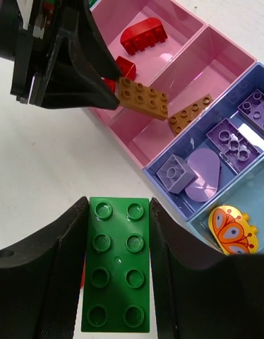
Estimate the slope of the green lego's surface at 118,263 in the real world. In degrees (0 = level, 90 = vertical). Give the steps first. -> Normal (right, down, forward): [0.01, -0.37, -0.93]
Up: [-0.37, -0.18, -0.91]
Result: 25 degrees
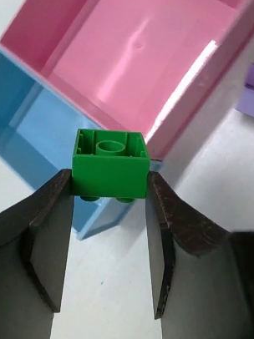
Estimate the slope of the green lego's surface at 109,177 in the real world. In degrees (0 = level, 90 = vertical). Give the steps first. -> Normal (right, down, forward): [0.02, 0.39, -0.92]
Up: [-0.34, -0.02, -0.94]
Result: 31 degrees
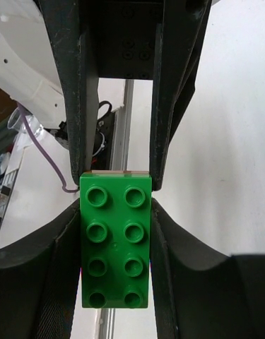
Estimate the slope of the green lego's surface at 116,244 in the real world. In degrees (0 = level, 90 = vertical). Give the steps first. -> Normal (right, down, forward): [0.00, 0.11, -0.99]
Up: [-0.64, -0.42, -0.64]
Result: 54 degrees
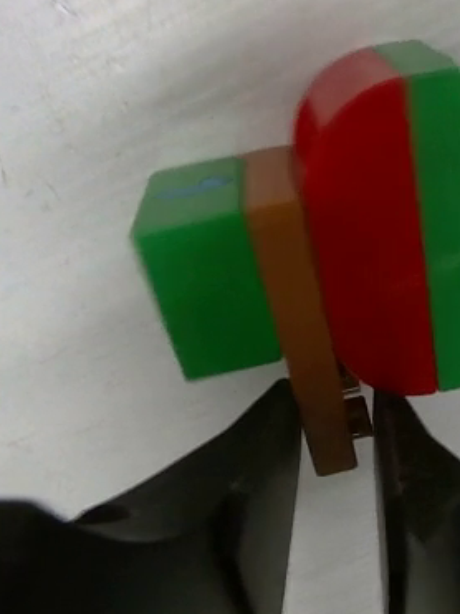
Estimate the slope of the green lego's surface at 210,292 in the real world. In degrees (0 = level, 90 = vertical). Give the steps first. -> Normal (right, down, forward): [-0.01, 0.50, -0.86]
Up: [-0.03, 0.49, -0.87]
Result: 1 degree
